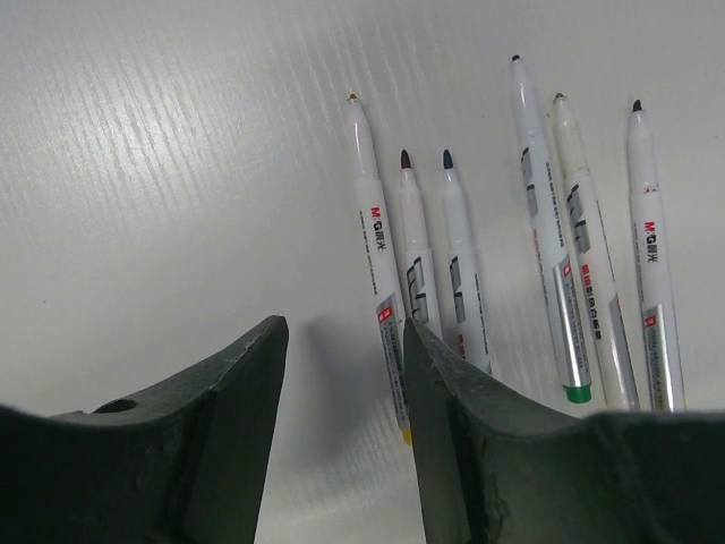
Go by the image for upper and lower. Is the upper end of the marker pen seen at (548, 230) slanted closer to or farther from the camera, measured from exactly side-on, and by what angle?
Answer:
5° closer to the camera.
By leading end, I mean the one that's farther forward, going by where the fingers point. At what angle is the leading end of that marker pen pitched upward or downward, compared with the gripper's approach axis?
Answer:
46° upward.
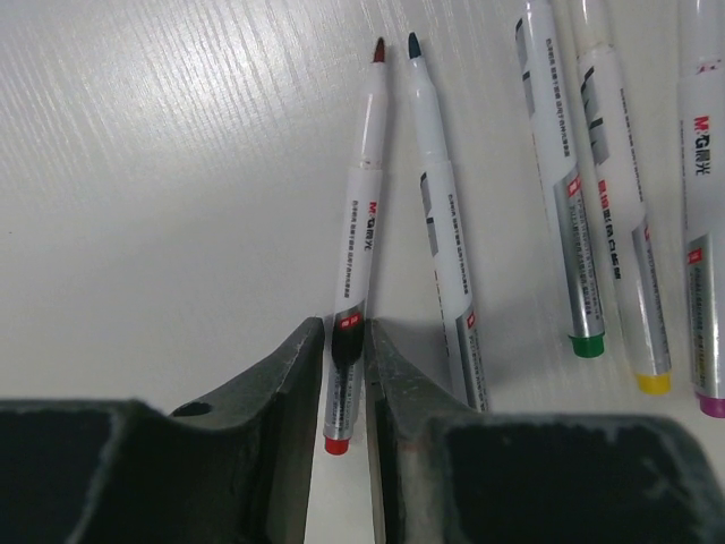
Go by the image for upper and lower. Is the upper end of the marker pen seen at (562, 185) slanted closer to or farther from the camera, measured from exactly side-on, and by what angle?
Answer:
7° closer to the camera.
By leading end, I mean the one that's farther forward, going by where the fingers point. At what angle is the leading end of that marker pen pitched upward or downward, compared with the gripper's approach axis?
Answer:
52° upward.
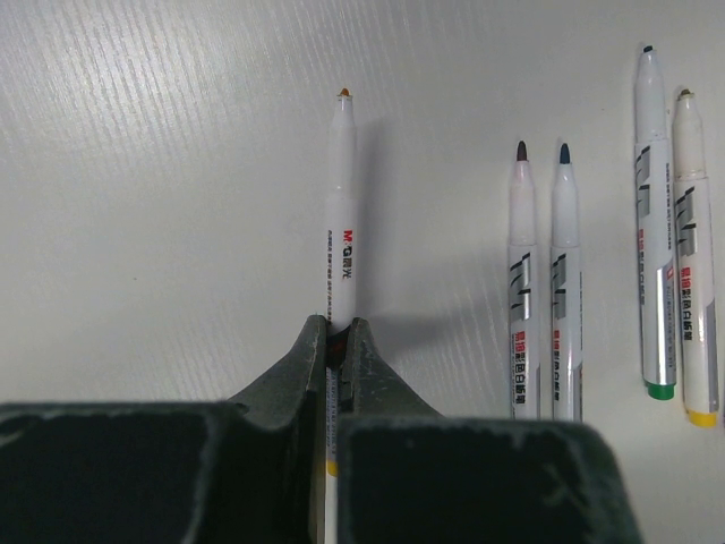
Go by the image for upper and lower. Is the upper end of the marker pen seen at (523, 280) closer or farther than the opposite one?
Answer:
Closer.
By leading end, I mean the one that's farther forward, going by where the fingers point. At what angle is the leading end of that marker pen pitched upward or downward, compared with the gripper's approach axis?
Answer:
49° upward.
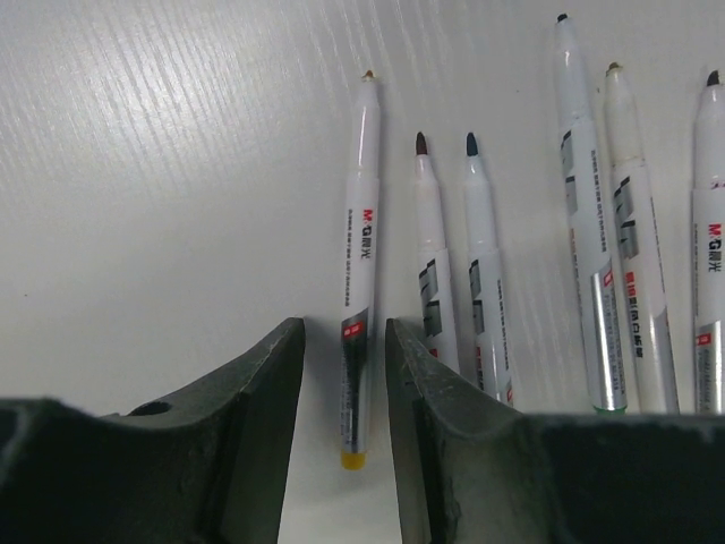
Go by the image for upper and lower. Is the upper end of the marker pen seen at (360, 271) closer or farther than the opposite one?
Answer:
Closer.
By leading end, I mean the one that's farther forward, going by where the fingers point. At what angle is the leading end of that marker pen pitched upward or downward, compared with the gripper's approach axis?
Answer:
49° upward.
